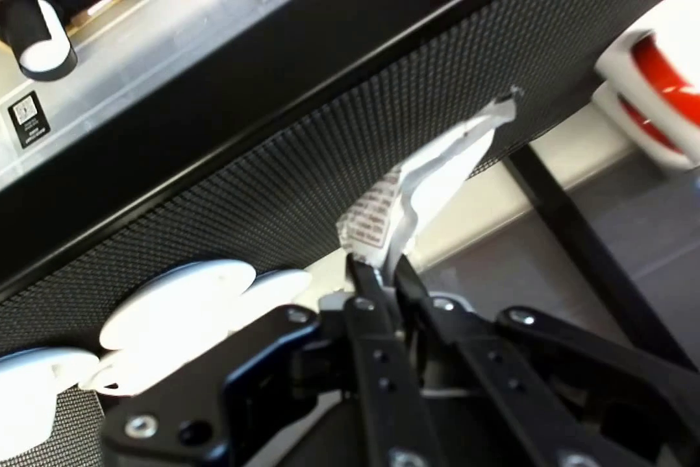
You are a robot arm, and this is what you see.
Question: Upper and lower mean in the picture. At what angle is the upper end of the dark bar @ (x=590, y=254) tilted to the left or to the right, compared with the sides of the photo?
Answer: 36° left

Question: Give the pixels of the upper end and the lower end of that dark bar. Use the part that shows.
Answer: (x=515, y=152) and (x=679, y=376)

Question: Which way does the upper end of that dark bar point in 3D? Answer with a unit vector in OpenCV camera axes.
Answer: x=-0.50, y=-0.85, z=0.17

